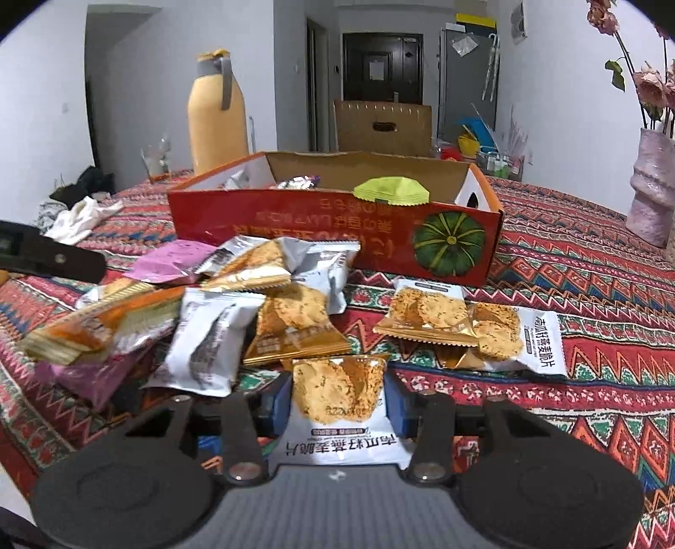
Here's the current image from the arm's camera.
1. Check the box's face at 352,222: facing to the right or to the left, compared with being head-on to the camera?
to the left
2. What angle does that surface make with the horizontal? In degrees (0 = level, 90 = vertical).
87 degrees
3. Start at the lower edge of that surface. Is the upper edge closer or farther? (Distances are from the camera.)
closer
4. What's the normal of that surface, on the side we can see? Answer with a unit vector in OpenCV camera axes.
[-0.28, 0.52, -0.80]
